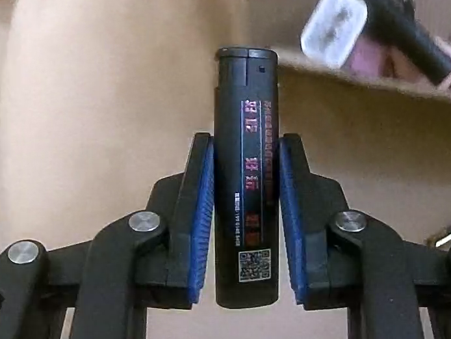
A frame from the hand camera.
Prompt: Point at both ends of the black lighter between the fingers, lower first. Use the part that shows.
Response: <246, 308> and <245, 47>

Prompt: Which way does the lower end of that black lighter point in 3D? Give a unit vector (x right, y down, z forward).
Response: (0.00, 1.00, 0.08)

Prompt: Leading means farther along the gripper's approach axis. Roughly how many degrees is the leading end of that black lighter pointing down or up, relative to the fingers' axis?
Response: 61 degrees up

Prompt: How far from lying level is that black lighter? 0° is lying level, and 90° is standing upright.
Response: 11 degrees

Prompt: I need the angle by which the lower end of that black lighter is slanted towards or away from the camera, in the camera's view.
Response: 7 degrees away

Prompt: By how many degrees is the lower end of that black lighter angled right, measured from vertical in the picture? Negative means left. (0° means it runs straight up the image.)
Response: 0

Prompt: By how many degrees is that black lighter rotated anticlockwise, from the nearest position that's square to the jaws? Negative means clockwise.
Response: 0

